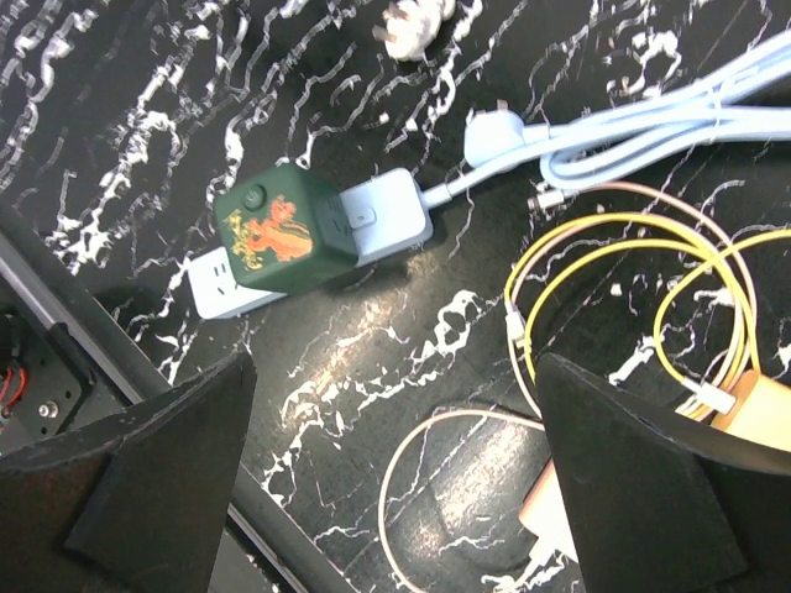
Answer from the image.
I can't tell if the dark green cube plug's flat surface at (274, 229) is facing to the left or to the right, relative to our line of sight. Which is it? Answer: Left.
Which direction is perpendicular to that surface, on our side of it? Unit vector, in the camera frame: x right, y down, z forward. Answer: [-0.30, -0.07, -0.95]
